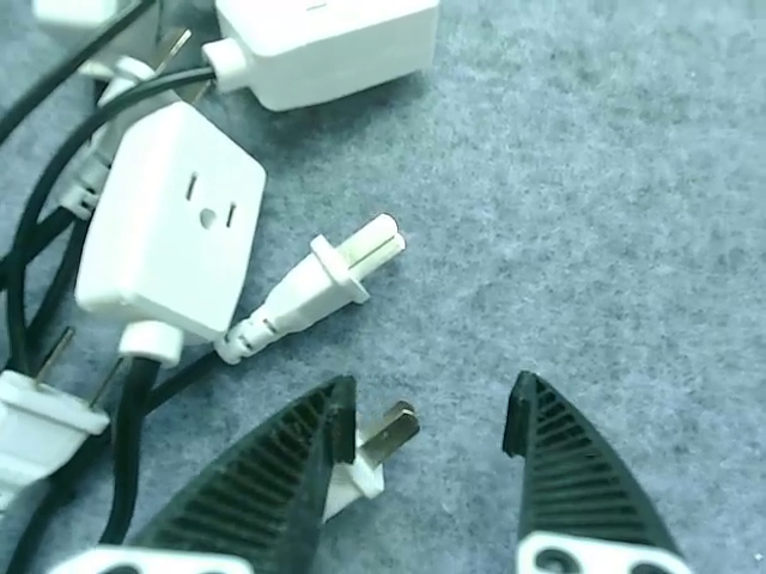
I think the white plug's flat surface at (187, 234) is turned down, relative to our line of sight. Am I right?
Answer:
no
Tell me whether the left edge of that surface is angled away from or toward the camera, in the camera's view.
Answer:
toward
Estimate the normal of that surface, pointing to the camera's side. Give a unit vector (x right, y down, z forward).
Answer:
x=0.83, y=-0.15, z=-0.54
